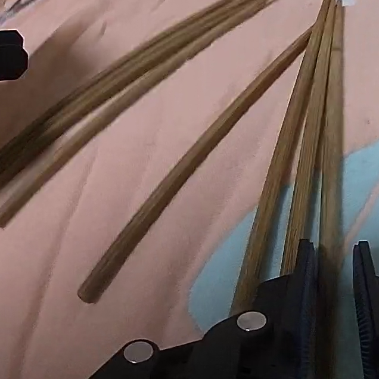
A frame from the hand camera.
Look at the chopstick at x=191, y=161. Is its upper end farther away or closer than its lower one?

Farther away.

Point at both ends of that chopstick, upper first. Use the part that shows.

x=312, y=31 and x=84, y=301

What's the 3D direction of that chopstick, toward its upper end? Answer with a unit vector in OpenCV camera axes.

x=0.60, y=-0.73, z=0.32

